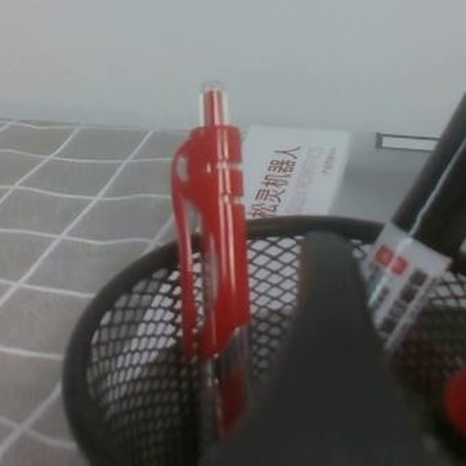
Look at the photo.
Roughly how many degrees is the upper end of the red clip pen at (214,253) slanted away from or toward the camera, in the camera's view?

3 degrees away

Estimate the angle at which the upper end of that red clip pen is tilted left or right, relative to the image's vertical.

3 degrees left

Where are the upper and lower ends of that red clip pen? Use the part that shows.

(206,84) and (223,433)

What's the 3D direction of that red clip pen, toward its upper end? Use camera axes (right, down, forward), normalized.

[-0.05, -1.00, 0.07]

